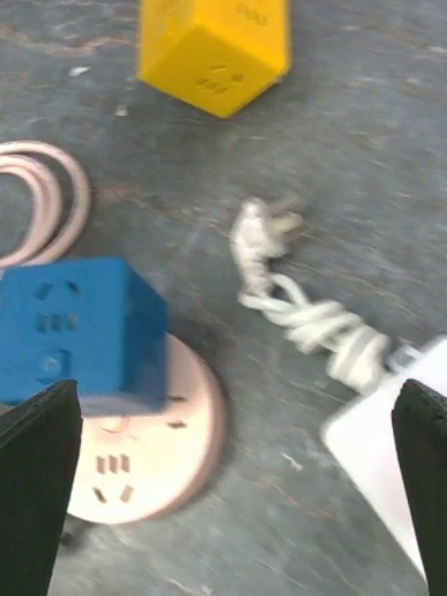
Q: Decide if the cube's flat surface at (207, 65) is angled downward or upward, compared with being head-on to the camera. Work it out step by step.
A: Normal (right, down, forward): x=0.00, y=0.95, z=-0.31
Result: downward
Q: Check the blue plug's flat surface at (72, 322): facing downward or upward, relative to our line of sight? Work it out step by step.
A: Normal (right, down, forward): x=-0.22, y=-0.30, z=-0.93
Result: upward
